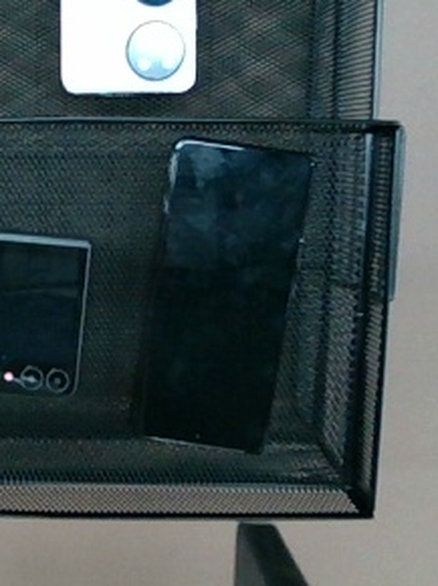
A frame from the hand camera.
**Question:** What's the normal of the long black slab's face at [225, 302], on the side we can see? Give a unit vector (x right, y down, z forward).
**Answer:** (0.10, 0.23, -0.97)

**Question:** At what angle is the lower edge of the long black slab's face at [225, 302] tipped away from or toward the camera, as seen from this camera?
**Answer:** 14° away from the camera

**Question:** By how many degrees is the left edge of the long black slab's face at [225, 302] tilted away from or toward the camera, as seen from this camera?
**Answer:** 6° toward the camera

